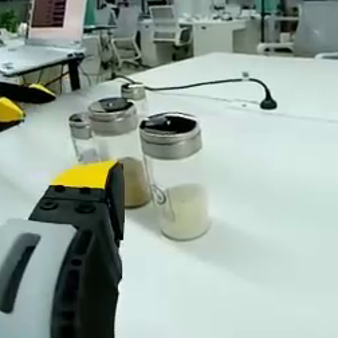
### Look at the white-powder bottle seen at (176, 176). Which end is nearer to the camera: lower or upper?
upper

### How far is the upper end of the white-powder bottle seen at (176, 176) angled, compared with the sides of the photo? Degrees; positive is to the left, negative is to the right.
9

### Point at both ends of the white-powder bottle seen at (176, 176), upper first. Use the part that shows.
(167, 113) and (188, 239)

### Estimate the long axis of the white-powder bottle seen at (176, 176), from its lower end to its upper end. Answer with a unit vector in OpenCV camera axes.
(-0.12, -0.85, -0.51)

